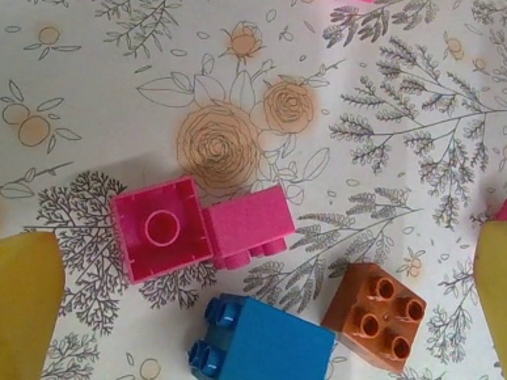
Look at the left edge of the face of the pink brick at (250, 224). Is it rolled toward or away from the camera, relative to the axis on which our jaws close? Toward.
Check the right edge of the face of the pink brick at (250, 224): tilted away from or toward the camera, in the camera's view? Away.
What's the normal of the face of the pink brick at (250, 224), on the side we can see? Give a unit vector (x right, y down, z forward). x=0.34, y=-0.16, z=-0.93
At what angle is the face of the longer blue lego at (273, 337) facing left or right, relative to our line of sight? 21° right.
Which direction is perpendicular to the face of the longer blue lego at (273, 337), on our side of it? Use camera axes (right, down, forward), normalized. x=0.33, y=-0.13, z=-0.93
